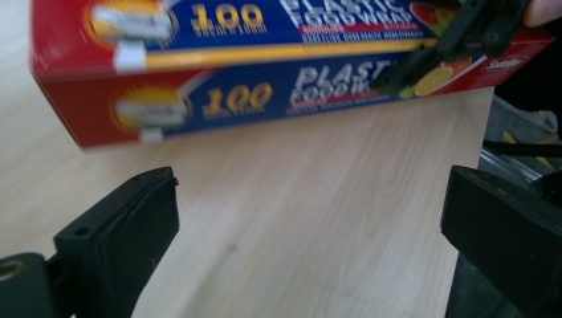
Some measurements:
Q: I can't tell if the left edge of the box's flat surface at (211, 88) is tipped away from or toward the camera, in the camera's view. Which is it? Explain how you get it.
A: Normal (right, down, forward): [0.33, 0.84, -0.42]
Result: Toward.
